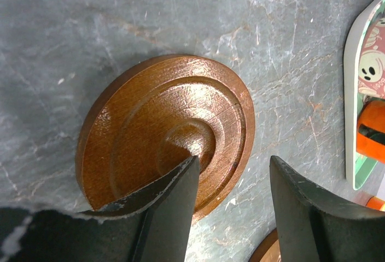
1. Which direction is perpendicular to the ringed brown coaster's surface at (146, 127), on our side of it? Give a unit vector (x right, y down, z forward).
(0.55, 0.33, -0.77)
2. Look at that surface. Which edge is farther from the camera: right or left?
right
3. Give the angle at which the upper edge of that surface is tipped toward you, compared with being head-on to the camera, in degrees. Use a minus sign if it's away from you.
20
